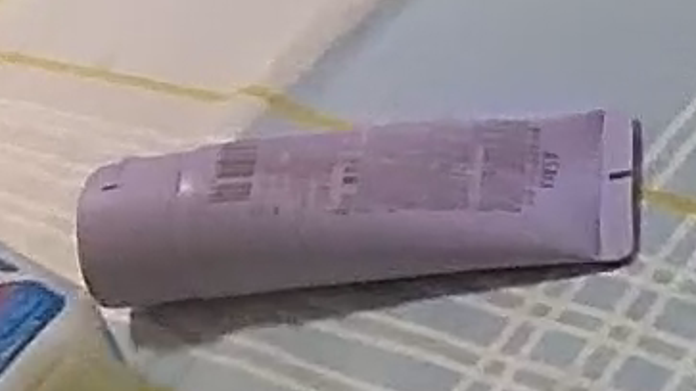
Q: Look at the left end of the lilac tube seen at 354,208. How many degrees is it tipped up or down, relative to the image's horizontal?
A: down by 5 degrees
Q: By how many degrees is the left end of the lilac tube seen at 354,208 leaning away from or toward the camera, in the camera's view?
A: away from the camera by 11 degrees
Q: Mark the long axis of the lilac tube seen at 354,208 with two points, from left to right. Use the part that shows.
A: 77,240 and 636,188
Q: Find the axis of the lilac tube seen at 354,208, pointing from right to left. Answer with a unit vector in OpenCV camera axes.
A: x=-0.98, y=0.06, z=0.19
